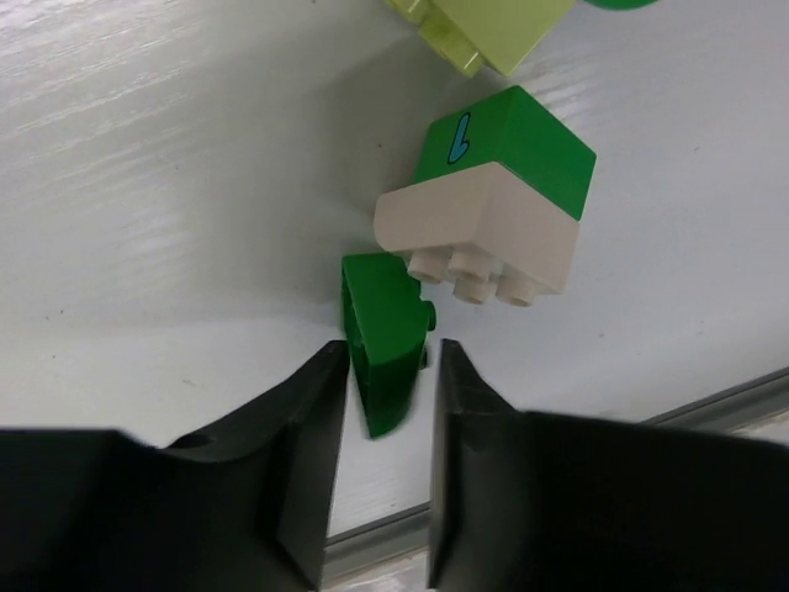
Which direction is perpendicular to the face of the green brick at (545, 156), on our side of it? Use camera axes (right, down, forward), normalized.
x=0.53, y=0.00, z=-0.85

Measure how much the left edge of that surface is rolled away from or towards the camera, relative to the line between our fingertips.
Towards the camera by 32°

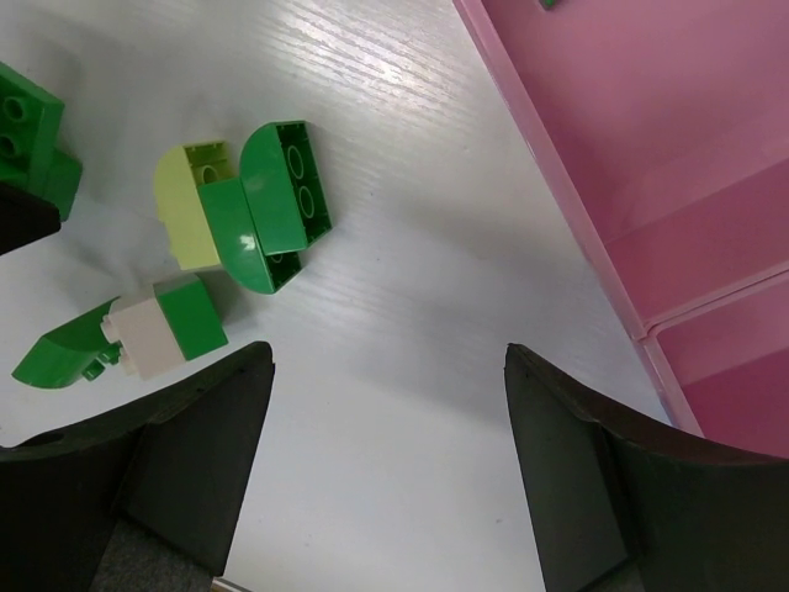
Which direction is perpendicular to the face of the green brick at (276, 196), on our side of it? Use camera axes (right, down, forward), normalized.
x=-0.17, y=0.35, z=-0.92

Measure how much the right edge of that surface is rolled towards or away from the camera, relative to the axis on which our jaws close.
Towards the camera by 8°

